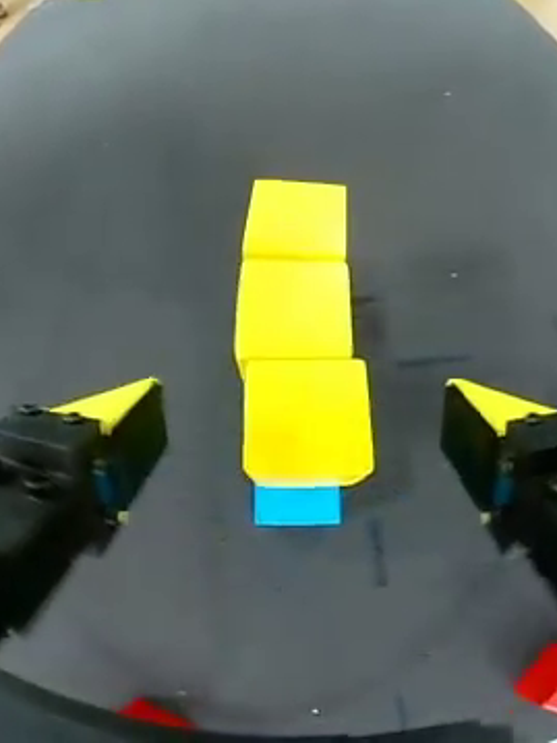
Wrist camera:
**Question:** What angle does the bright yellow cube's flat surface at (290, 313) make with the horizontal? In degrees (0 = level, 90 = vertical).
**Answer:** 2 degrees

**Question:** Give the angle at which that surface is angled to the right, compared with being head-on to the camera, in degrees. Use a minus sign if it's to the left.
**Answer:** 0

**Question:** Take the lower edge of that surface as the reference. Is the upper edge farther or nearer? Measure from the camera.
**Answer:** Farther

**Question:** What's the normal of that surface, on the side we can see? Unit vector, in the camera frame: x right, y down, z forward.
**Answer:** [-0.03, -0.30, -0.95]

